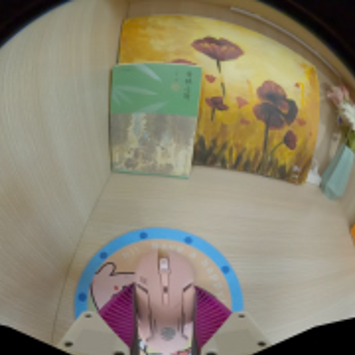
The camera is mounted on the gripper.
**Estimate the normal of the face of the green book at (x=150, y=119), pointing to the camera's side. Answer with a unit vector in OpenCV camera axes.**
x=-0.04, y=0.38, z=-0.92

